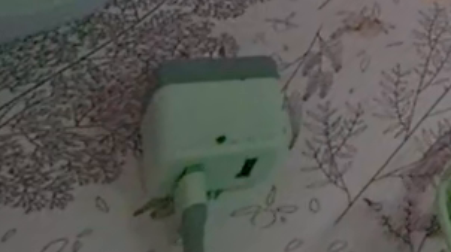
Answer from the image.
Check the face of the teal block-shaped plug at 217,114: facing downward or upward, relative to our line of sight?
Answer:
Upward.
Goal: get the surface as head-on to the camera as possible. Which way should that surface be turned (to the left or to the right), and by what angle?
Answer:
Turn it to the left by 19°.
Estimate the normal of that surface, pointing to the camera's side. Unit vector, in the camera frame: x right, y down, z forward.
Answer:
(0.27, -0.58, -0.77)
